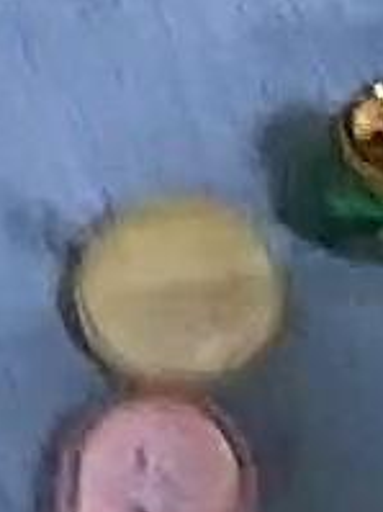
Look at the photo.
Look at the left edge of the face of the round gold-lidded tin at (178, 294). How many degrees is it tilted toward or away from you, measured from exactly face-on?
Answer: away from me by 4 degrees
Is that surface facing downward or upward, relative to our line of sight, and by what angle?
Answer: upward by 22 degrees
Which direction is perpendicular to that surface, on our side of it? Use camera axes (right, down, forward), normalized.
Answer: [-0.05, -0.40, -0.91]
